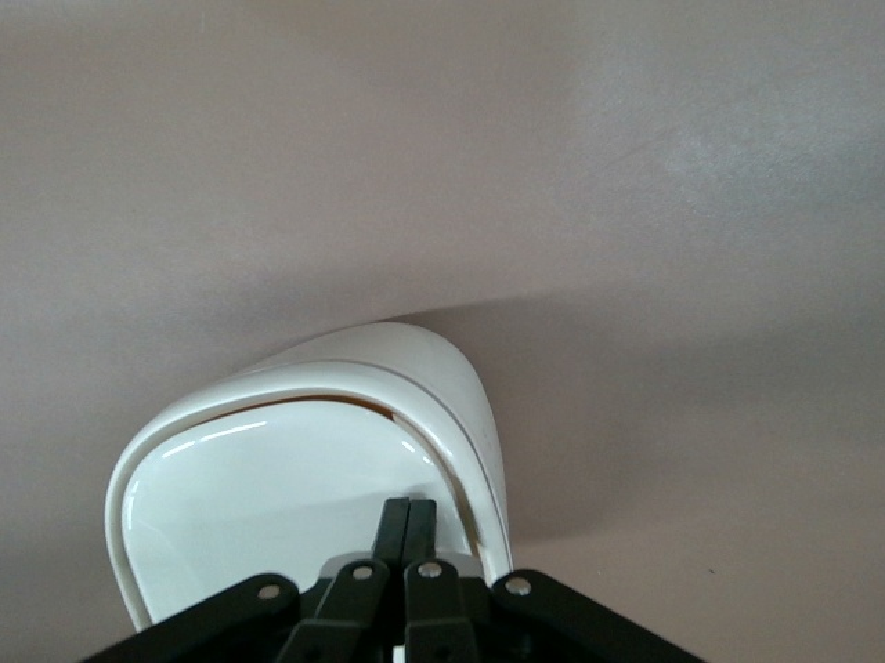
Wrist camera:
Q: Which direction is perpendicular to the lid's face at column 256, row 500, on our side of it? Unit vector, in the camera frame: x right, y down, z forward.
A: [-0.06, 0.27, -0.96]
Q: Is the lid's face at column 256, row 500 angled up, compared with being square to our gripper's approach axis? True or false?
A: False
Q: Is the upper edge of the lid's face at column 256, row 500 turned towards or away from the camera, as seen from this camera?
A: Towards the camera
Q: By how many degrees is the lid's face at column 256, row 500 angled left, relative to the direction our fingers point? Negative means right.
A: 3
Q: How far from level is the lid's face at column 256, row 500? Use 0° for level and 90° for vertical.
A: 6 degrees
